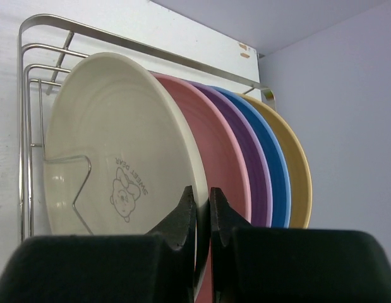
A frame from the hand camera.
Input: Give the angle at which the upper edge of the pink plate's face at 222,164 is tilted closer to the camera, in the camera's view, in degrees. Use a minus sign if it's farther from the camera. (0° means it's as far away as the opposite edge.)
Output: -1
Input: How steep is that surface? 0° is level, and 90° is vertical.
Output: 80 degrees
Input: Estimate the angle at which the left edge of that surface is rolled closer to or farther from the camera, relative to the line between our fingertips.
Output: 37 degrees farther
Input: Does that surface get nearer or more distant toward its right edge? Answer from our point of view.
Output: Nearer
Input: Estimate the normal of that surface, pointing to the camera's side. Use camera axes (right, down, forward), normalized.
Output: x=-0.63, y=-0.05, z=-0.77
